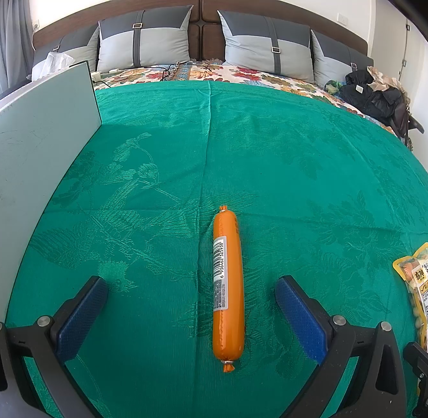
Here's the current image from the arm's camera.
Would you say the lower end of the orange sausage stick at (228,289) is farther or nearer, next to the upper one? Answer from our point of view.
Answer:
Nearer
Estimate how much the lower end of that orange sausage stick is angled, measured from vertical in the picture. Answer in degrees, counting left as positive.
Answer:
-1
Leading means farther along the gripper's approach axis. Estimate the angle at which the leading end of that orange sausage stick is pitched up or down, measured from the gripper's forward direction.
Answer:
Up by 40°
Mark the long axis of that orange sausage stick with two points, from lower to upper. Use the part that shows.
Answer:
(227,372) and (224,205)
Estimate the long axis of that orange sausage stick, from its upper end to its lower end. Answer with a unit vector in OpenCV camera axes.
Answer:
(0.03, 0.79, -0.62)
